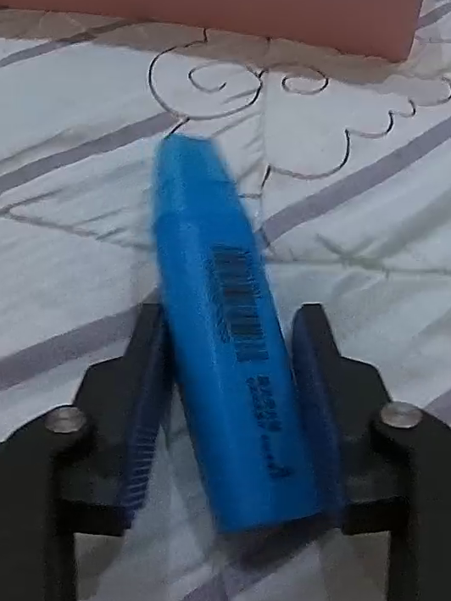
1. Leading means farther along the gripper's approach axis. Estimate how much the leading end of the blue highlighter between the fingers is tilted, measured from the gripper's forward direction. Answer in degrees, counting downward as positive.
-38
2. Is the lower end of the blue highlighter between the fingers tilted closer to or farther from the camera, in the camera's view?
Closer.
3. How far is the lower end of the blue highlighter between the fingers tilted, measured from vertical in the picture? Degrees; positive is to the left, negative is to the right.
-13
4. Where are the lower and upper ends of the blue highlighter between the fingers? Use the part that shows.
(271, 525) and (181, 132)
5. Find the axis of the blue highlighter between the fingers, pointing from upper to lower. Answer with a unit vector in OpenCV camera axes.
x=0.20, y=0.89, z=-0.41
